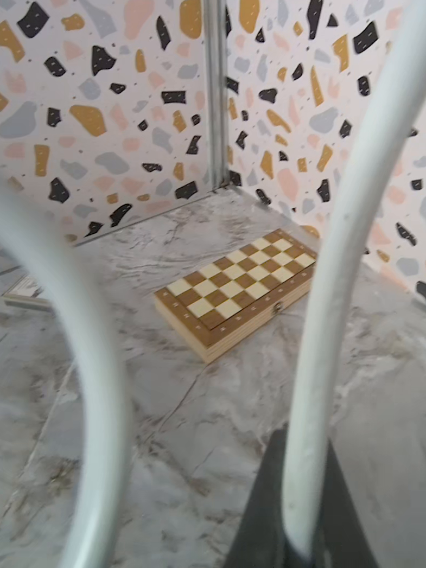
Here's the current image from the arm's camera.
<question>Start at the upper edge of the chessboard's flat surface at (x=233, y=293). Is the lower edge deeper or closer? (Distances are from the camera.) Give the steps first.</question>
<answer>Normal (right, down, forward): x=-0.04, y=-0.75, z=-0.66
Result: closer</answer>
